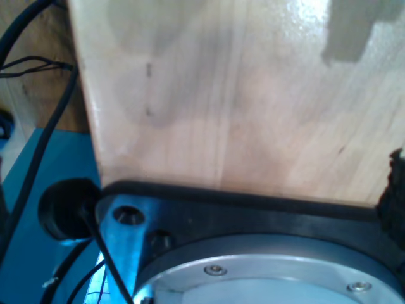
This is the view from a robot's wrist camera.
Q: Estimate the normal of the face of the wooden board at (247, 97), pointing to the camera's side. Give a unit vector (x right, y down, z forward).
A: x=-0.08, y=0.68, z=-0.73
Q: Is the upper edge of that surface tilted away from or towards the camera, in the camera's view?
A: Towards.
